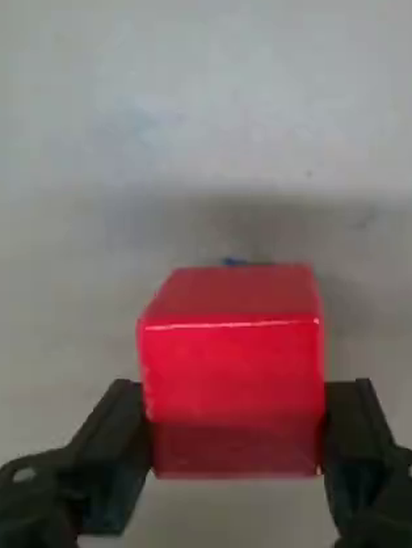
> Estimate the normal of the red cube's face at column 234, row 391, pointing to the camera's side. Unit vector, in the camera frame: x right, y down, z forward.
(-0.16, 0.23, -0.96)
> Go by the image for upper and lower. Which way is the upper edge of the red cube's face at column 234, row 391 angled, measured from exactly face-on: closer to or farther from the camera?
Closer
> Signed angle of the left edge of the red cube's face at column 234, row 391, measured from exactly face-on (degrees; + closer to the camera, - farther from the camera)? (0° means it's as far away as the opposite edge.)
-7
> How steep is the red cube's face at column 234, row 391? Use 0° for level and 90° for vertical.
3 degrees
